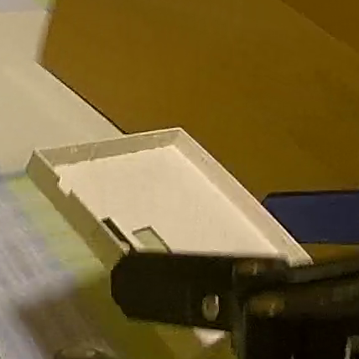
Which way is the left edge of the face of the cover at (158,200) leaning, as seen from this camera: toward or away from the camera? toward
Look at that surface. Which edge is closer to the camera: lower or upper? the lower edge
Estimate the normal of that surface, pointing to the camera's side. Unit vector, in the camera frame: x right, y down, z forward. [0.51, -0.72, -0.47]
